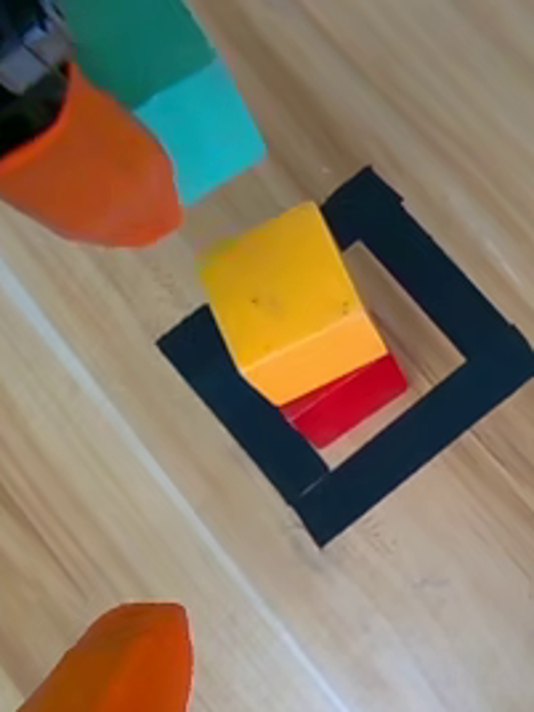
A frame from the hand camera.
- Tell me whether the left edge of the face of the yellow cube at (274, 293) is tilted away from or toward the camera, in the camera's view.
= Away from the camera
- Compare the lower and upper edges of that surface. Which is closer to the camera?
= The lower edge
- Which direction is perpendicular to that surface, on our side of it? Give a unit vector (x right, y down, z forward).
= [-0.29, -0.30, -0.91]
